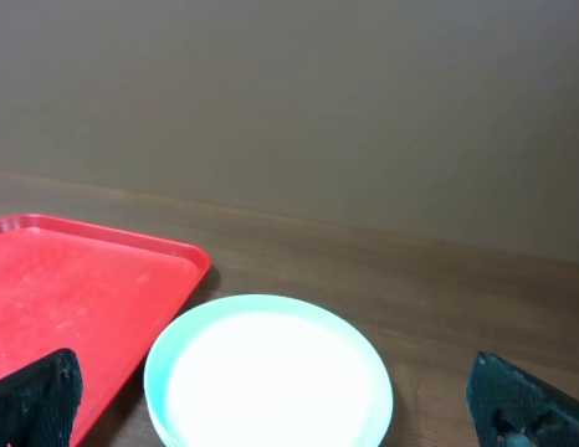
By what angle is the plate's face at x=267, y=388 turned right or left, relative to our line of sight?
7 deg right
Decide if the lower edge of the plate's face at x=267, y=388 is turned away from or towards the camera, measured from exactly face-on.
Towards
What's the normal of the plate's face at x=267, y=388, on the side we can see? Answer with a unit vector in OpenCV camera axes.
(0.12, -0.88, -0.47)
